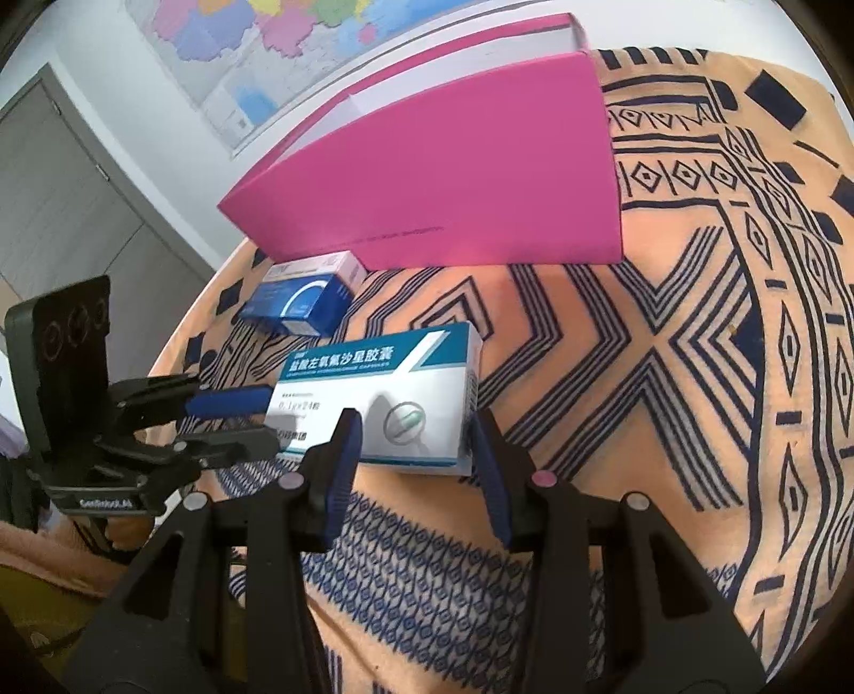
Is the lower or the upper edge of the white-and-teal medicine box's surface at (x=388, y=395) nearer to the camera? the lower edge
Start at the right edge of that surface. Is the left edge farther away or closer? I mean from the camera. farther away
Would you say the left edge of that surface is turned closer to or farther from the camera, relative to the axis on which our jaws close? farther from the camera
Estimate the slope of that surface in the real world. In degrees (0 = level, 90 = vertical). 3°
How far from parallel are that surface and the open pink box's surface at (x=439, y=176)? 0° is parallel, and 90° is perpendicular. 89°
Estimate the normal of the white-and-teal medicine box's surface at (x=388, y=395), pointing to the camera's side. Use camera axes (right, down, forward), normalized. [-0.40, -0.52, -0.76]
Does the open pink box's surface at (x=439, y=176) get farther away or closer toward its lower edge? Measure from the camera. farther away
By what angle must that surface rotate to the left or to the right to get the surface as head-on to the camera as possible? turn it 22° to the right
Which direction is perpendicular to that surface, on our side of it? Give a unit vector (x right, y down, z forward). [-0.34, 0.86, -0.38]
